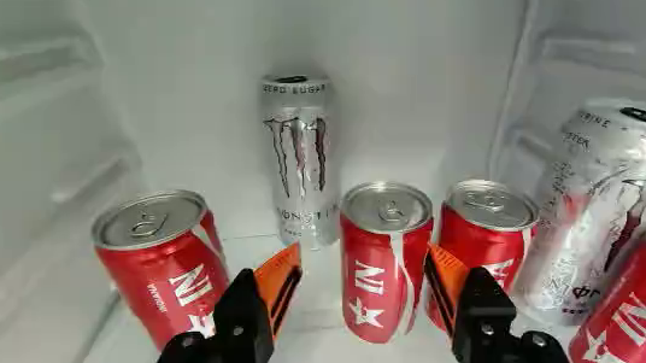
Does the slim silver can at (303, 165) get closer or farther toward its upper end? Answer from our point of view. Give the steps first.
Ends: upper (289, 74); lower (316, 249)
Axis, lower to upper (right, down, forward): (-0.10, -0.88, -0.46)
Result: Closer
